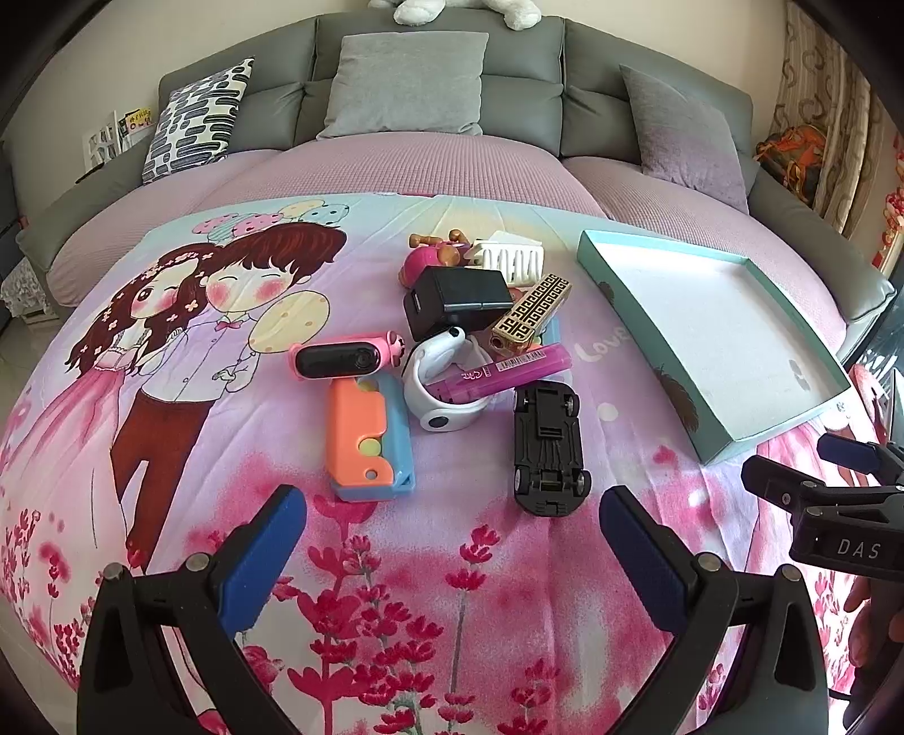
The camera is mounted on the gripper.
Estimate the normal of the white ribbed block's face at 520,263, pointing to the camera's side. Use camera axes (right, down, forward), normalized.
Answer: [0.38, 0.31, -0.87]
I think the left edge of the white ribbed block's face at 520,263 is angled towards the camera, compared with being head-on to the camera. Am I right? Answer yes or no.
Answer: Yes
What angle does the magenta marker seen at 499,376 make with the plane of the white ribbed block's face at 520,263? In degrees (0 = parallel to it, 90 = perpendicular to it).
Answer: 16°
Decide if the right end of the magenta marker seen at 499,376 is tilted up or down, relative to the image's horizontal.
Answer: Up
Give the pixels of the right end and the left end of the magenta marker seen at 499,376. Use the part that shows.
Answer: 569,353 and 429,400
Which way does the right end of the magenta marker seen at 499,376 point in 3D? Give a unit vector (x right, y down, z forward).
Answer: [0.95, -0.32, -0.02]
